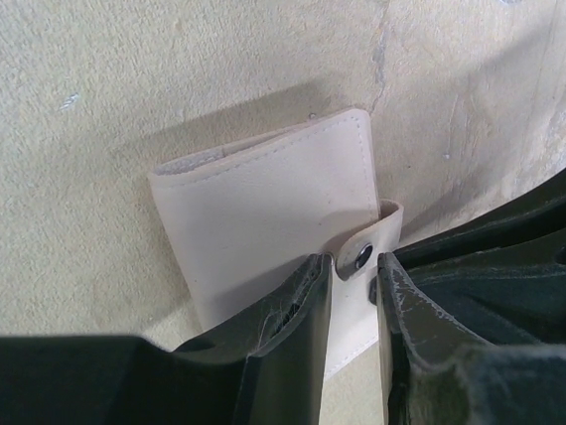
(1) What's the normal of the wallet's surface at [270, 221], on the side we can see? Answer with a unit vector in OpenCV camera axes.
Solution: [0.46, 0.34, -0.82]
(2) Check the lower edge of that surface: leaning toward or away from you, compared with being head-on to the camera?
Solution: away
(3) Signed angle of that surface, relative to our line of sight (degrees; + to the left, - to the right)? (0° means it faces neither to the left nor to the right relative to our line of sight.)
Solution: -28
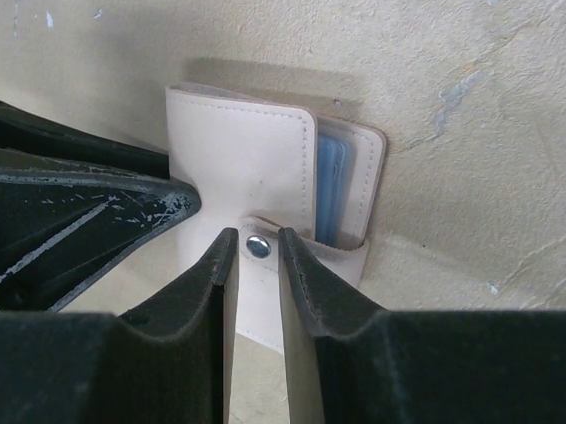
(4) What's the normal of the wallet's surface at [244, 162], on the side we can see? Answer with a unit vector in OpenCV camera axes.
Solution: [-0.45, 0.46, -0.76]
